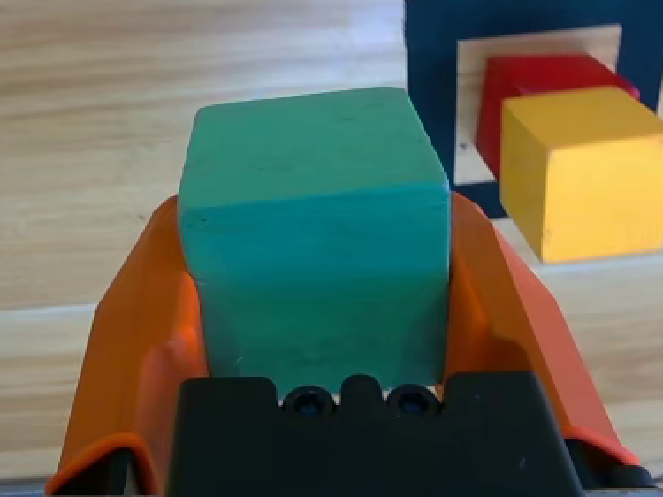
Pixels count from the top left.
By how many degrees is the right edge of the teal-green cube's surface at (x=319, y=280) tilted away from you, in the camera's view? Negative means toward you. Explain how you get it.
Normal (right, down, forward): x=0.08, y=0.54, z=-0.84
Result: 4

